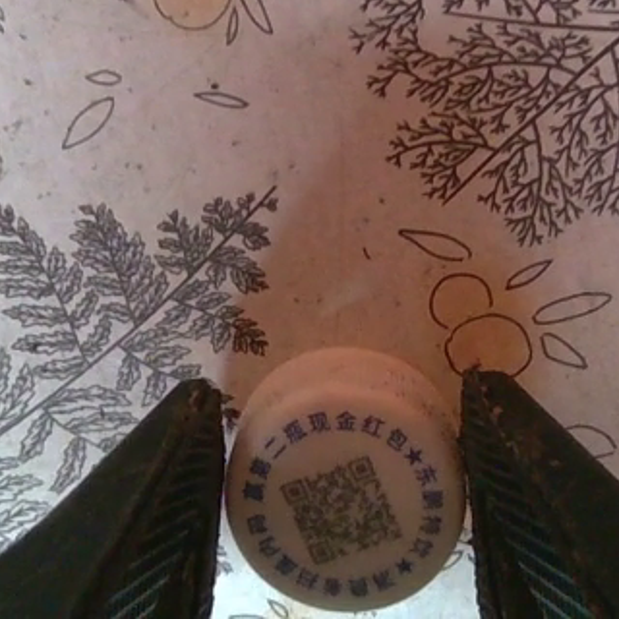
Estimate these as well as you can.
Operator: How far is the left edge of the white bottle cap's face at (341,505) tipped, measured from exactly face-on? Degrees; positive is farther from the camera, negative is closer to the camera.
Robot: 0
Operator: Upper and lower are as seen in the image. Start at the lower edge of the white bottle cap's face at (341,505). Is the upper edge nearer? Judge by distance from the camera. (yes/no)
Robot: Yes.
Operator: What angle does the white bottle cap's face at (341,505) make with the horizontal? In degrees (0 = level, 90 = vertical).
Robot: 3 deg.
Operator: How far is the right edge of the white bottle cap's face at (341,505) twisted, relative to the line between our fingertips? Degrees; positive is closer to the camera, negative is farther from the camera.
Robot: 1
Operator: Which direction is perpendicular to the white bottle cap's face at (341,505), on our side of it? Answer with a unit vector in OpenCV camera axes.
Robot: (-0.04, 0.30, -0.95)
